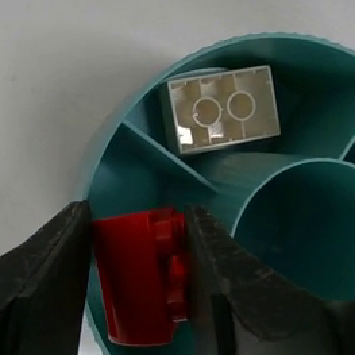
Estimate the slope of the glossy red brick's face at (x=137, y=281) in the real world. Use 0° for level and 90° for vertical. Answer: 28 deg
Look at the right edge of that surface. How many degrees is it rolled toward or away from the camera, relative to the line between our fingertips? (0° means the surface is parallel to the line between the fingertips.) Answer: 15 deg toward
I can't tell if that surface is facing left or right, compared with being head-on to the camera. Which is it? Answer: left
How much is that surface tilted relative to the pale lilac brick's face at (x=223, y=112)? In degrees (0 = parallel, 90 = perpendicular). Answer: 22 deg
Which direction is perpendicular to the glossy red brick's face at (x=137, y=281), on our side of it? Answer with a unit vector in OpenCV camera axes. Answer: (-0.23, 0.04, -0.97)
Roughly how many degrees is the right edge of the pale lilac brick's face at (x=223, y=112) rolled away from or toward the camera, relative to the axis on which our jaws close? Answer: 7 deg away
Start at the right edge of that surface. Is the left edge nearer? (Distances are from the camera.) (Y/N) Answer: Y
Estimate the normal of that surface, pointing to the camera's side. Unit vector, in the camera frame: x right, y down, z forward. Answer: (0.15, 0.07, -0.99)
